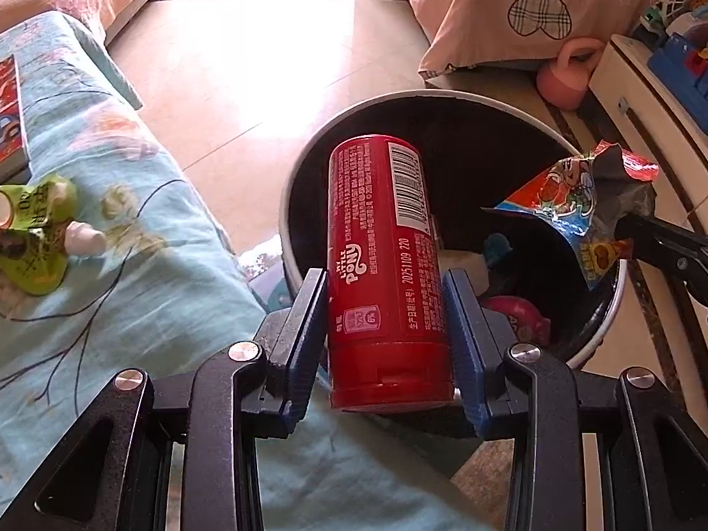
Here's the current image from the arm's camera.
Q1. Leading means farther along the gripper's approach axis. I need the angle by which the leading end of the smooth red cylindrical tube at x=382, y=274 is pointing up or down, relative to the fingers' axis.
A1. Up by 38°

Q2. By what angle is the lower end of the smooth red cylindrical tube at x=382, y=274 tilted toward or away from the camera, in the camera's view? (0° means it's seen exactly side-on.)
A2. Toward the camera by 26°

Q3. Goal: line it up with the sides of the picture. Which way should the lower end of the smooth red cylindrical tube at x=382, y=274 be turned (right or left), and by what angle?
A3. Turn it left by 5°

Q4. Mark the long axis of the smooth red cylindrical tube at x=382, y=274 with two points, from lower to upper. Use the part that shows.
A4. x=394, y=412 and x=370, y=135

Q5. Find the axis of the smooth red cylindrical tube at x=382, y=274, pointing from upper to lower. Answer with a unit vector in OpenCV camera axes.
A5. x=0.04, y=0.91, z=-0.41

